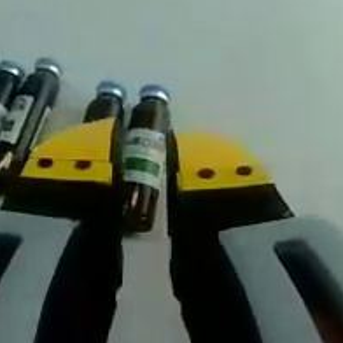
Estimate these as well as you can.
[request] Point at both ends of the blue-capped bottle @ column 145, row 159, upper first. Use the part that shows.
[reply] column 153, row 84 and column 137, row 232
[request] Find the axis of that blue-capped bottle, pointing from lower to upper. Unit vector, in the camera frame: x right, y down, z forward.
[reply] (0.06, -0.94, 0.33)
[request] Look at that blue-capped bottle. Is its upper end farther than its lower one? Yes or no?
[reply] Yes
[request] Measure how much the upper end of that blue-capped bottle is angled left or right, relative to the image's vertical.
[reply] Right by 6°
